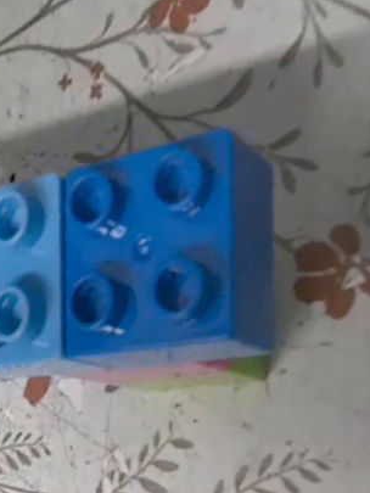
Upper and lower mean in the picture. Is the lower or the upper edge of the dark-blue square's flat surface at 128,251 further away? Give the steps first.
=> Normal (right, down, forward): x=-0.42, y=-0.22, z=-0.88
Result: The upper edge.
